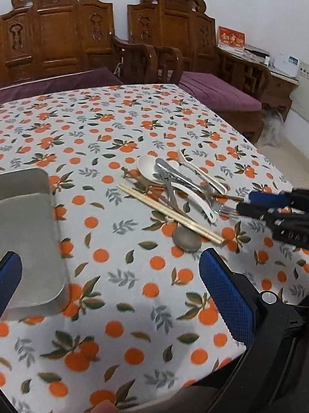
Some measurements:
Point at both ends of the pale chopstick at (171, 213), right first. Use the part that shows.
(223, 242) and (118, 185)
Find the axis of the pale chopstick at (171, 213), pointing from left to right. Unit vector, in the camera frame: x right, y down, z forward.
[0.85, 0.46, -0.25]
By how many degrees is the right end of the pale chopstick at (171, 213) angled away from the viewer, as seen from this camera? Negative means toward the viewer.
-11
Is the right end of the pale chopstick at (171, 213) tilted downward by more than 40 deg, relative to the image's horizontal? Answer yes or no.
no
